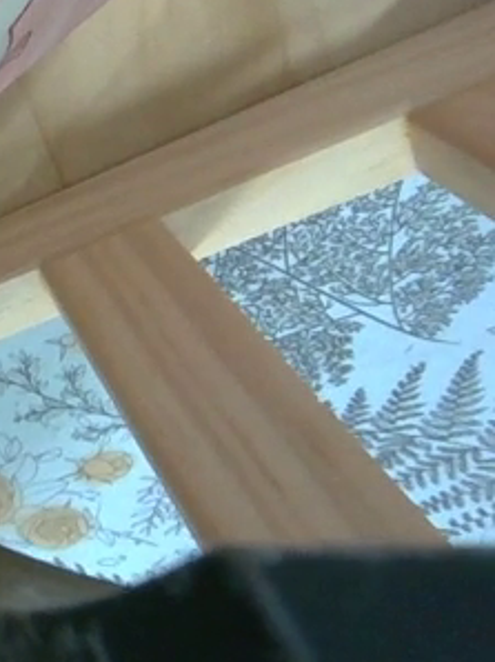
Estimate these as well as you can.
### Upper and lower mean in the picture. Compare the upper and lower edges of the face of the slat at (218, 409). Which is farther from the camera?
the upper edge

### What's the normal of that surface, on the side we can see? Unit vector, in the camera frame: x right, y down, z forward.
x=-0.21, y=-0.71, z=-0.67

